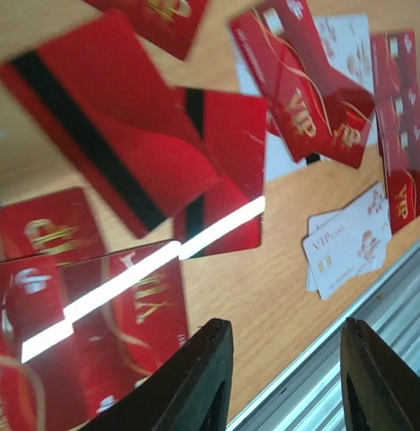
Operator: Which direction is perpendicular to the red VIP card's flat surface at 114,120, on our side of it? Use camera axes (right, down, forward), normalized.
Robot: [0.44, 0.20, -0.88]
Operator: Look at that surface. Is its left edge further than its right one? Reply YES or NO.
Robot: NO
